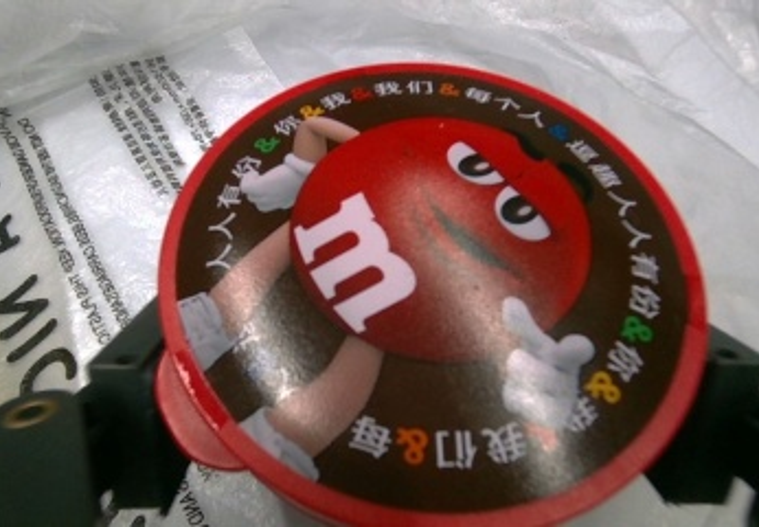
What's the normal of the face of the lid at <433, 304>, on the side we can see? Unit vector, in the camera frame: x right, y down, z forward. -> (0.04, -0.45, -0.89)
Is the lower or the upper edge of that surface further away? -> Upper.
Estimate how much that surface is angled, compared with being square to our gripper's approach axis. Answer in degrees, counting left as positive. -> 1
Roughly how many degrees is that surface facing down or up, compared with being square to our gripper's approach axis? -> 45 deg up.
